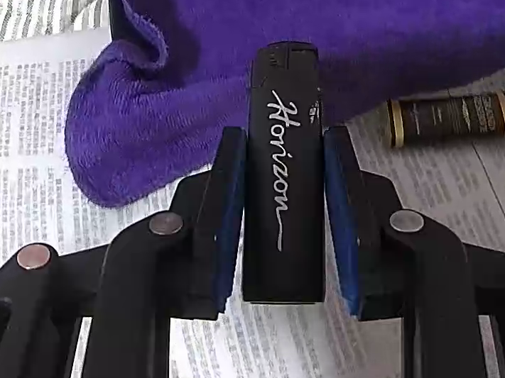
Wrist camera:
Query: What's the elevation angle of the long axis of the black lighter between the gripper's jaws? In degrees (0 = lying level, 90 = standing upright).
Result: 5°
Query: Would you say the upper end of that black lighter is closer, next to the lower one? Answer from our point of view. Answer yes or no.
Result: no
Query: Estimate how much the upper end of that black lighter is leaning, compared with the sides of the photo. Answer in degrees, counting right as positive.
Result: 0
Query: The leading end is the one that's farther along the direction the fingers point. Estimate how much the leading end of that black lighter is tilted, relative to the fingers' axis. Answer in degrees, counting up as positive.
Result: 41
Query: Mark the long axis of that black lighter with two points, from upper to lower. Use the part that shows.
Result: column 285, row 42 and column 283, row 303
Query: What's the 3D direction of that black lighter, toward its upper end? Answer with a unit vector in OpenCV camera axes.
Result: x=0.03, y=-0.97, z=0.22
